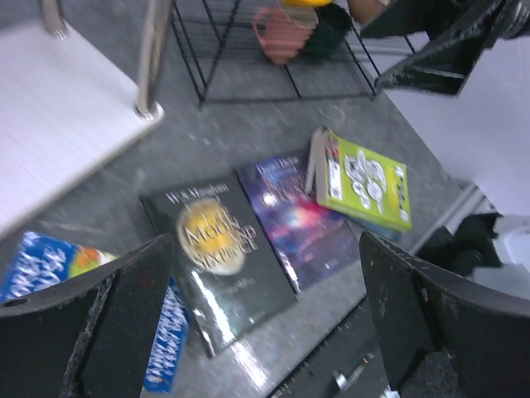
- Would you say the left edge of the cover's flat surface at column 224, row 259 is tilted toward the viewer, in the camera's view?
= yes
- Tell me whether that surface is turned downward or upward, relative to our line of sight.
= upward
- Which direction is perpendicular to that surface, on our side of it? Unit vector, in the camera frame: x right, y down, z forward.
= [0.53, -0.45, -0.72]
